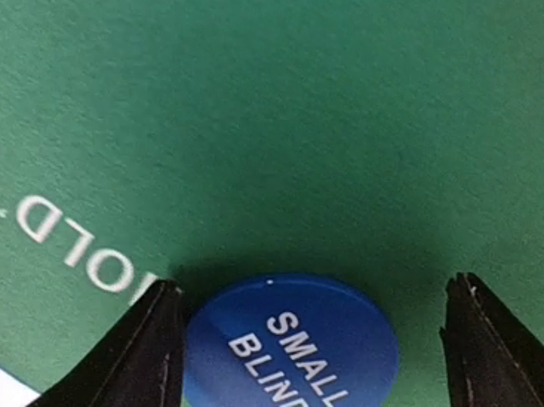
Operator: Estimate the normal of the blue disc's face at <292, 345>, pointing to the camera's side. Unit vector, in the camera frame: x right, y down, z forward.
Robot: x=0.00, y=0.34, z=-0.94
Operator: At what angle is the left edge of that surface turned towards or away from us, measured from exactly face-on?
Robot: 3 deg towards us
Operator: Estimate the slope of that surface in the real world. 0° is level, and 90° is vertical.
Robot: 3 deg
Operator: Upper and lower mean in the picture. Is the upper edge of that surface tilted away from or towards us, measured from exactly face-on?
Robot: Towards us
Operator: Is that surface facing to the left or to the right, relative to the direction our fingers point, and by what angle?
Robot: 5 deg to the right
